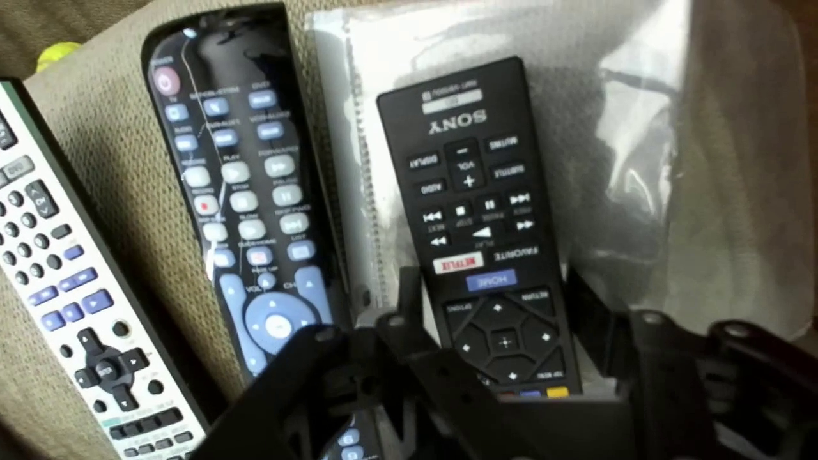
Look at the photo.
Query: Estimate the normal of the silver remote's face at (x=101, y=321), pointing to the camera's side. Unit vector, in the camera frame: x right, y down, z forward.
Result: (-0.15, 0.24, -0.96)
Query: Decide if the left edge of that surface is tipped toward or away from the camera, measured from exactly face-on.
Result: Away
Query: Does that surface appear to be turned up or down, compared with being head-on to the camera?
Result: Down
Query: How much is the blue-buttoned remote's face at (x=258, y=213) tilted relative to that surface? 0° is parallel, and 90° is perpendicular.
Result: 5°
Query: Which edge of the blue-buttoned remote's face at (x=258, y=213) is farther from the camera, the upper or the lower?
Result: Lower
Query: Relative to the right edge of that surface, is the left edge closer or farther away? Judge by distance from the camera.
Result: Farther away
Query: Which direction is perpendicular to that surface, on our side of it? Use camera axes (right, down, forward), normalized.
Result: (-0.10, 0.32, -0.94)
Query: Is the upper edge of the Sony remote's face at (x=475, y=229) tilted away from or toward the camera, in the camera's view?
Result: Toward
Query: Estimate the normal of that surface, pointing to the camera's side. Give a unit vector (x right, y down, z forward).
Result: (-0.15, 0.28, -0.95)
